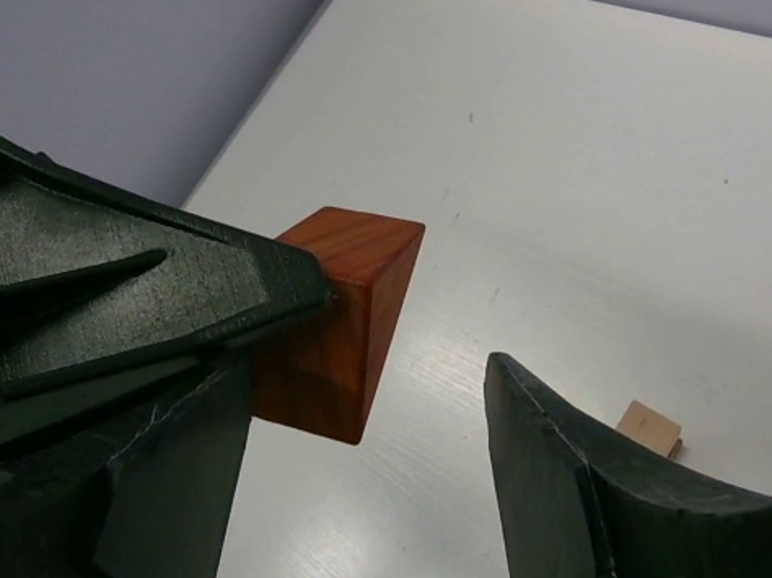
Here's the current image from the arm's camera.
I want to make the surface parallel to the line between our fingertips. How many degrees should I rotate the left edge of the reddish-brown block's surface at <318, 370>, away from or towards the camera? Turn it 11° towards the camera
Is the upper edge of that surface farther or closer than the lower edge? Closer
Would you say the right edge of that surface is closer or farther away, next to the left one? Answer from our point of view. Closer
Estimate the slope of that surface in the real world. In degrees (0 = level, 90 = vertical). 42°
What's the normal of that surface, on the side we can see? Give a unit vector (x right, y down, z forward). x=-0.21, y=0.33, z=-0.92
